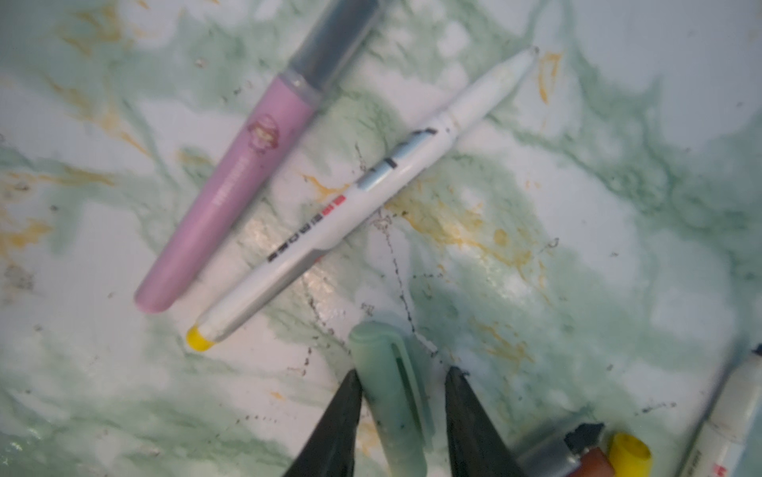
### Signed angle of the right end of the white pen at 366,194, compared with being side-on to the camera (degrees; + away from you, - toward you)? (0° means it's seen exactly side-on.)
-15

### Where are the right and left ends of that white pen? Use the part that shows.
538,49 and 189,345

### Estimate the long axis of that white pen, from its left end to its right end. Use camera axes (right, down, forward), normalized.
x=0.78, y=-0.60, z=-0.20

